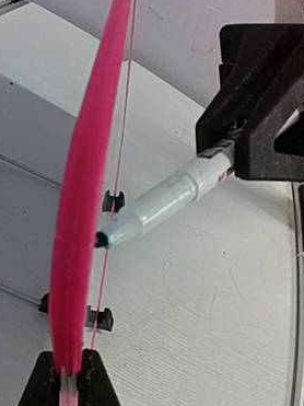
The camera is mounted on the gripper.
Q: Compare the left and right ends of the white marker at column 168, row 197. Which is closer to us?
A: The left end.
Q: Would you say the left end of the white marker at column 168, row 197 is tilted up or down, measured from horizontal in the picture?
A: Down.
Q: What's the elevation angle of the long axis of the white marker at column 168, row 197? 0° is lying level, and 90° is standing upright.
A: 16°.
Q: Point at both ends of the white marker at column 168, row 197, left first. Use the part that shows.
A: column 96, row 245 and column 239, row 148
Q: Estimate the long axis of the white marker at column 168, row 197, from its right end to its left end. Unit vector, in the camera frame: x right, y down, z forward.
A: x=-0.70, y=0.46, z=-0.54
